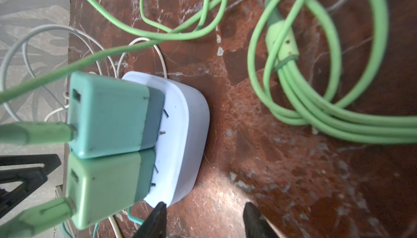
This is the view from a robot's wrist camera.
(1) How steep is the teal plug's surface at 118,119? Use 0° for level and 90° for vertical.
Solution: 89°
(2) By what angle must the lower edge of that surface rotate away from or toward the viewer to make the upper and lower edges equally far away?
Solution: Turn it toward the viewer by 19°
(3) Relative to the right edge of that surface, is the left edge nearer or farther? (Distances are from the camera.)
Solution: Nearer
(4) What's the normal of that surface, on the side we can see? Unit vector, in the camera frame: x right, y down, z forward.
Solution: (0.80, 0.30, -0.52)
